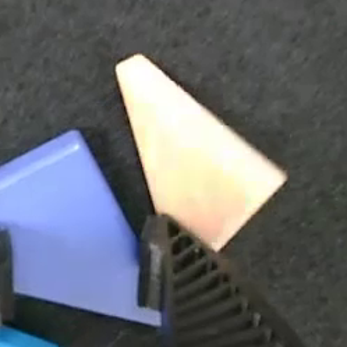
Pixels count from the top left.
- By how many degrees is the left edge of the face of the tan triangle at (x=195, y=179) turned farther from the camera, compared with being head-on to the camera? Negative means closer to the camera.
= 14
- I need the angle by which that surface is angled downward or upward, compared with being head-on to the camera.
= 31 degrees downward
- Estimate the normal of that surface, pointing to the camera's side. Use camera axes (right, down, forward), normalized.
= [-0.24, 0.49, -0.84]
